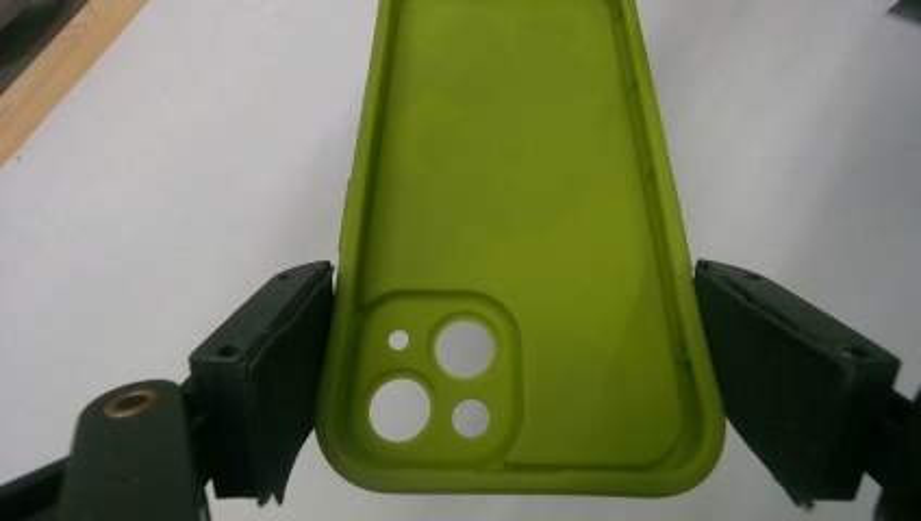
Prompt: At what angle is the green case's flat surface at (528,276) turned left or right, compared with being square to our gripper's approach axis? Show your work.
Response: Normal (right, down, forward): x=-0.02, y=-0.43, z=-0.90
Fingers: x=0.00, y=-0.30, z=0.95
Result: 2 degrees left

